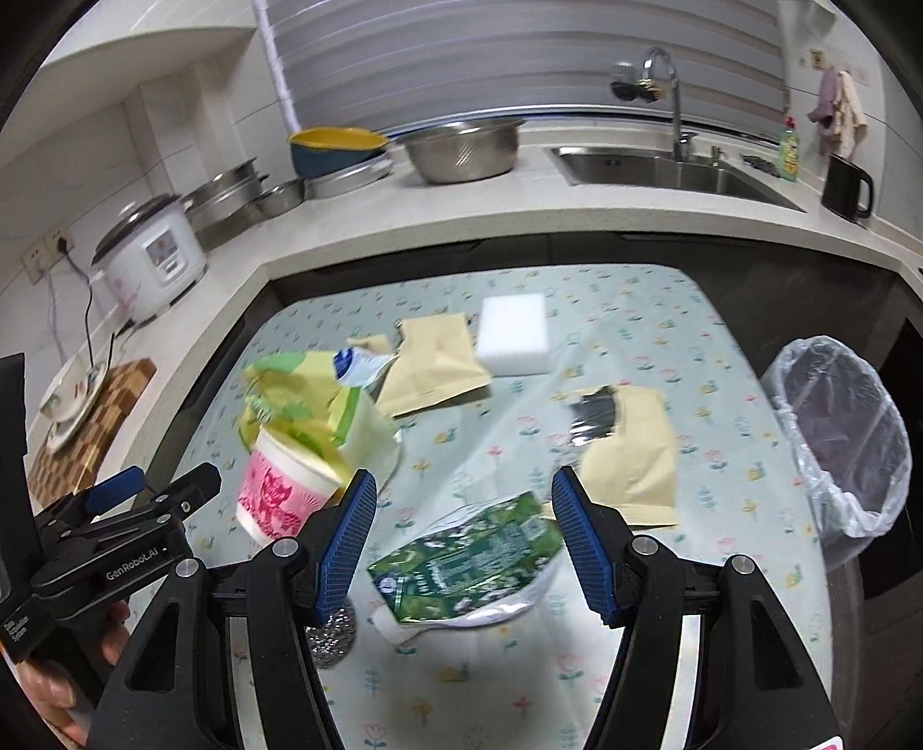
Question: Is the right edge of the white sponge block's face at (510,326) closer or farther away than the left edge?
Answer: Closer.

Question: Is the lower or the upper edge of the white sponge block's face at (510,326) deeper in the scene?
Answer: Upper.

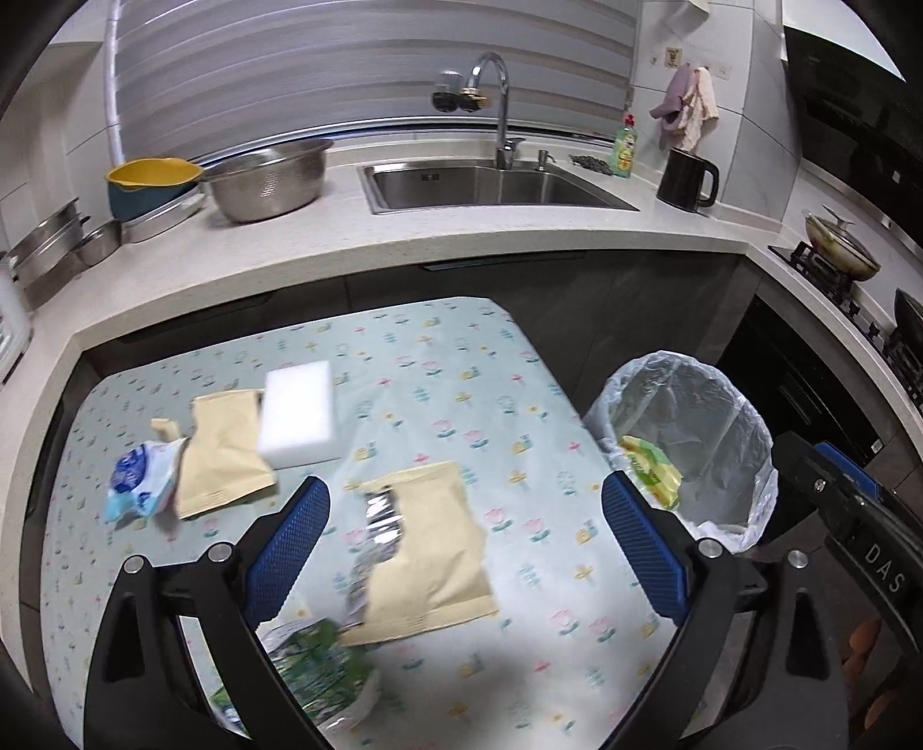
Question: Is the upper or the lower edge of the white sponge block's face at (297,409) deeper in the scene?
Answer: Upper.

